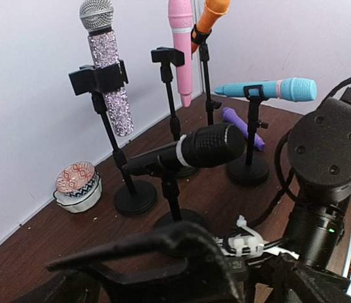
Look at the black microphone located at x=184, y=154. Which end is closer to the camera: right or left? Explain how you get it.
Ends: right x=244, y=137; left x=123, y=172
Axis, left to right (right, down, forward): (0.63, -0.20, -0.75)
Result: the right end

